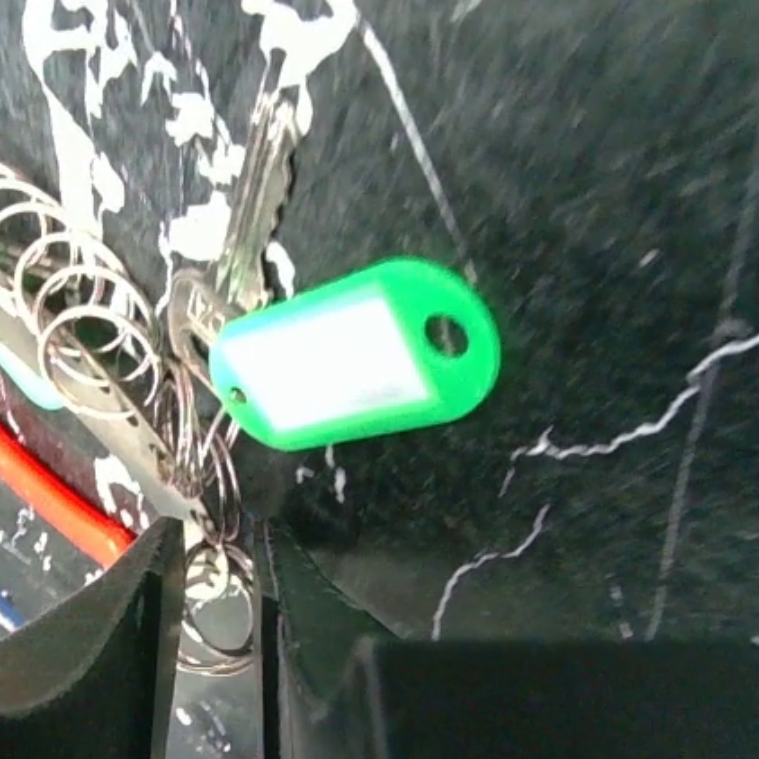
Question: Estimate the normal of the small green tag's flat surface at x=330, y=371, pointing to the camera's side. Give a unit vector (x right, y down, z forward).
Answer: [-0.51, 0.47, -0.72]

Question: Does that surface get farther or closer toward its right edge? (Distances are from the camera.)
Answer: closer

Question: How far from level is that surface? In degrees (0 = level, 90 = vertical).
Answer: 4°

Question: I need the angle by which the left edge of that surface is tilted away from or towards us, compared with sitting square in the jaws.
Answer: 38° away from us

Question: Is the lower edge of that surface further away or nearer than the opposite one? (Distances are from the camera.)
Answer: further away

